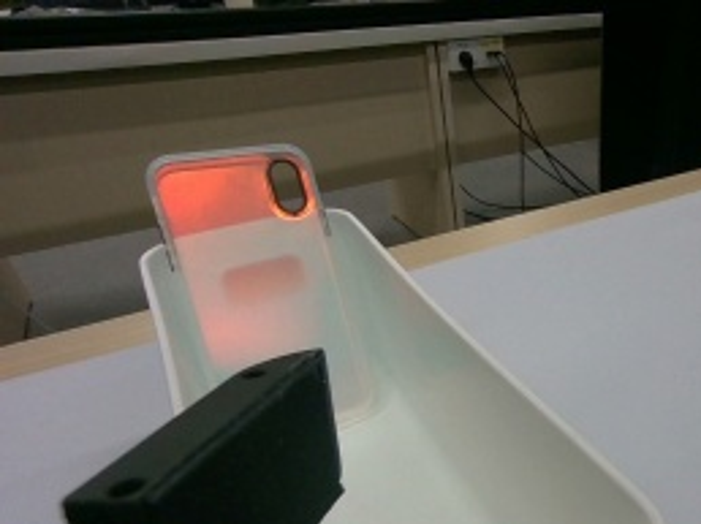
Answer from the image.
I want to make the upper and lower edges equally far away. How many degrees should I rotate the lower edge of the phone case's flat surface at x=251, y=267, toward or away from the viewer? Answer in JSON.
{"turn": "toward", "degrees": 14}

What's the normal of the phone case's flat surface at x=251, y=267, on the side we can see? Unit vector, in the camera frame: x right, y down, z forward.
x=0.25, y=0.23, z=-0.94

